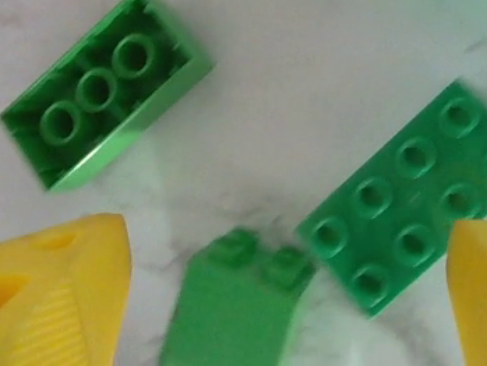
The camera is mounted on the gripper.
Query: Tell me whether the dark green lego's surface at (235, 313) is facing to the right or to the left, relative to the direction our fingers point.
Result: left
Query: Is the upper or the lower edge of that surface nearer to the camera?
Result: the upper edge
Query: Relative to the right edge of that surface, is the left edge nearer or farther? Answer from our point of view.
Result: farther
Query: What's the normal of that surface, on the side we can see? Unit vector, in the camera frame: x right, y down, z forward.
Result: [-0.27, 0.09, -0.96]
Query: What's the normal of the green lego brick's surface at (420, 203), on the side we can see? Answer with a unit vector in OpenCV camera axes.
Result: [-0.30, 0.09, -0.95]
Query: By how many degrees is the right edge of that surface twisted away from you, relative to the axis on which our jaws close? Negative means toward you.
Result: -13
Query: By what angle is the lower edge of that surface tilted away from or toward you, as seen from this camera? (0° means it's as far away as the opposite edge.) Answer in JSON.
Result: {"direction": "away", "degrees": 7}
